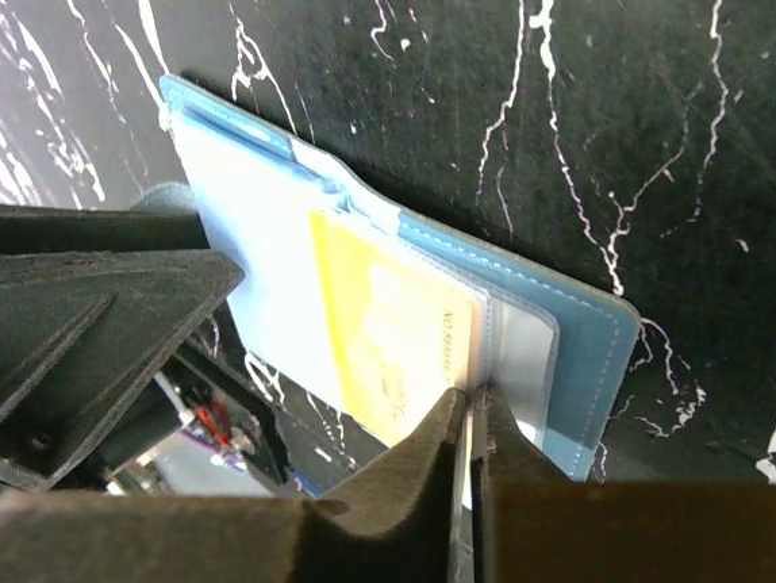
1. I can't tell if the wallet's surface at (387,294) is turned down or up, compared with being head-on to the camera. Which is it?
Down
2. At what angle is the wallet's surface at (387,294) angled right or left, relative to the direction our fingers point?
Left by 36 deg
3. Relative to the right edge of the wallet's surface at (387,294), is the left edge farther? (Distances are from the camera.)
Yep
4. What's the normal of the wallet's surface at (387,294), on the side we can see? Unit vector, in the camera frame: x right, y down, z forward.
(-0.68, 0.47, -0.57)
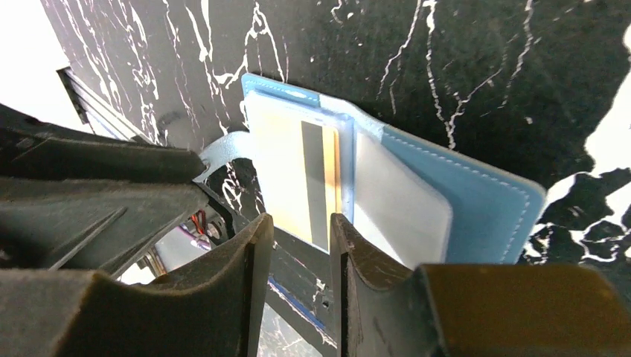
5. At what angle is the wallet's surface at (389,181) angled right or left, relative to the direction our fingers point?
Left by 43 deg
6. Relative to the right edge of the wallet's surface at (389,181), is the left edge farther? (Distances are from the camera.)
Yep
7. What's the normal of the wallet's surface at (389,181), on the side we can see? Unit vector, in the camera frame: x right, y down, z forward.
(-0.66, 0.44, -0.61)
